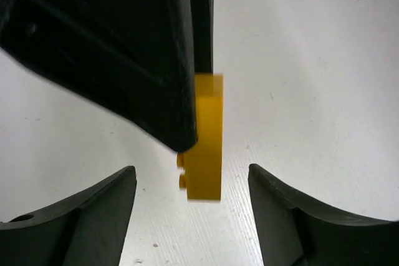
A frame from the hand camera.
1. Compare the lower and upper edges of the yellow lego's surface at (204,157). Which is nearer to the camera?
Upper
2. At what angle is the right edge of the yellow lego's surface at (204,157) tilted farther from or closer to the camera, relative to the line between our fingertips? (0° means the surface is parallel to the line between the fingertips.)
3° farther
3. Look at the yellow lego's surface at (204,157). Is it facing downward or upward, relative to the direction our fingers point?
Up
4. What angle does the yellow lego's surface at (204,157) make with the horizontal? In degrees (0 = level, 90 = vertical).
41°
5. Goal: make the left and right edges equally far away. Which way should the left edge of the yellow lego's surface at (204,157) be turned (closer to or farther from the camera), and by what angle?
Turn it 5° farther from the camera
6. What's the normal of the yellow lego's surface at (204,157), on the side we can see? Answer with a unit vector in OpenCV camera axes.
[0.05, 0.52, -0.85]
